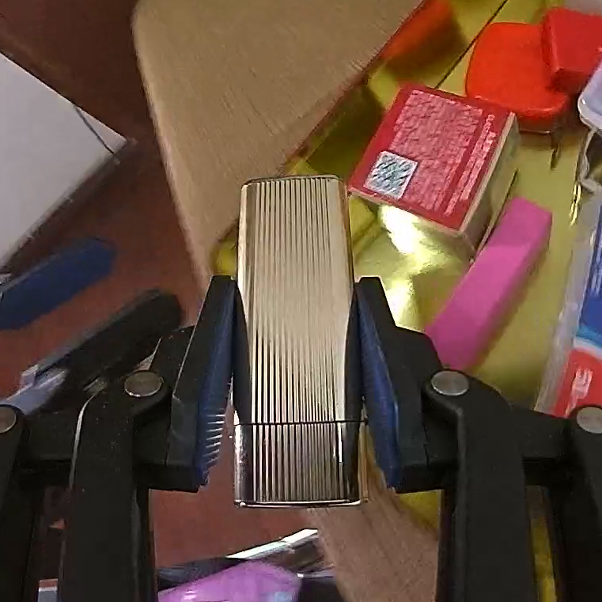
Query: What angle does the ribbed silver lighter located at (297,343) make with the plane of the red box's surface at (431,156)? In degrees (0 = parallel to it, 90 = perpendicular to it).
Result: 4 degrees
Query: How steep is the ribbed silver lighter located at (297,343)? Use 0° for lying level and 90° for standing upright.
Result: 2 degrees
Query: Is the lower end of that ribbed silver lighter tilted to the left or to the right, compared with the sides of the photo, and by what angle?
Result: 0 degrees
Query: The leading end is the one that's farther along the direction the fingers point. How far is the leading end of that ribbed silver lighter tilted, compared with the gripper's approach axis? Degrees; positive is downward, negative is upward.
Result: -44
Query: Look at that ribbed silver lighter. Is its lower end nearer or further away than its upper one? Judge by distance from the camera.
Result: nearer
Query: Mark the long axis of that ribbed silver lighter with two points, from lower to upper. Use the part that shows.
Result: (298,508) and (296,175)
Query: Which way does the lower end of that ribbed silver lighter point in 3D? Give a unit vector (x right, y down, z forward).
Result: (0.01, 0.96, -0.27)
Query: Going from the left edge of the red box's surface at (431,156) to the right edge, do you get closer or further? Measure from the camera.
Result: closer
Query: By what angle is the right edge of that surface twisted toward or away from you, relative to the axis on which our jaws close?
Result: toward by 26 degrees
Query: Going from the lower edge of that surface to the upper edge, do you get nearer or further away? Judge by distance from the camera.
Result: further away
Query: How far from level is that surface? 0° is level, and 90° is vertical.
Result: 3 degrees
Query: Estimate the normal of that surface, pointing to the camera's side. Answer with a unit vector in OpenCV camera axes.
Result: (-0.44, -0.17, -0.88)
